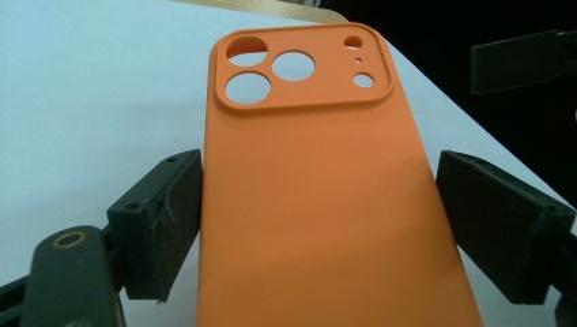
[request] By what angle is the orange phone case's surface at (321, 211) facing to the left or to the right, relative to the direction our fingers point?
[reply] 0 degrees
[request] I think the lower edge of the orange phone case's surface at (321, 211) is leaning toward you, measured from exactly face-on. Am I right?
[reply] yes
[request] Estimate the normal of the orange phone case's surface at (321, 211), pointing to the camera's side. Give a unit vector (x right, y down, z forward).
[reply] [0.00, -0.43, -0.90]
